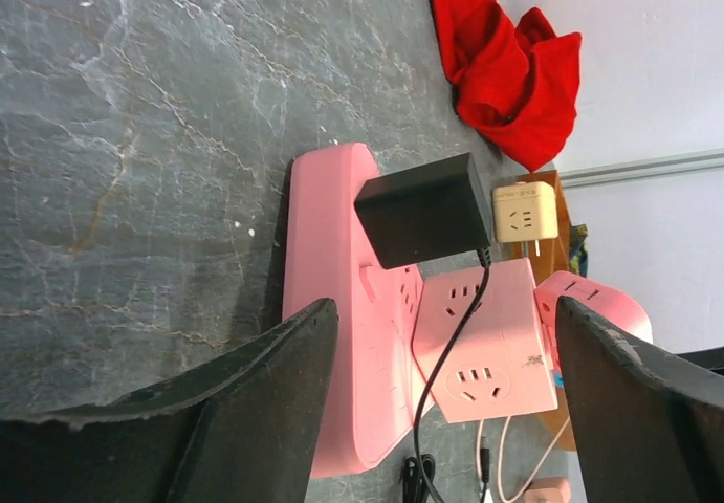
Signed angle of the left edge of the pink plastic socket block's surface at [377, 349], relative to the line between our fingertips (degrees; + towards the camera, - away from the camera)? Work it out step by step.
Normal (right, down, forward): x=0.89, y=-0.20, z=-0.42
Line between the fingertips: x=0.98, y=-0.01, z=-0.19
Result: 72
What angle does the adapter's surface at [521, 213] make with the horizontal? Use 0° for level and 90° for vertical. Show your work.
Normal (right, down, forward): x=-0.55, y=0.04, z=-0.83
Up: x=0.82, y=-0.09, z=-0.56
Result: 89°
